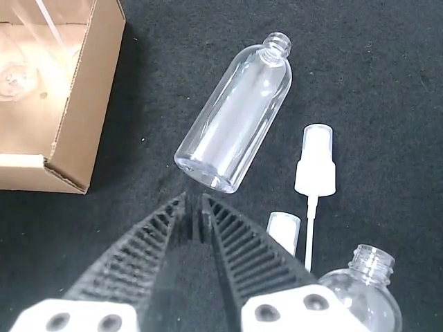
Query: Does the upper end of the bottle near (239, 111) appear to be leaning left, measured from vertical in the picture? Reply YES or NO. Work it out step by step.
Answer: Ends: upper (282, 33); lower (200, 182)
Result: NO
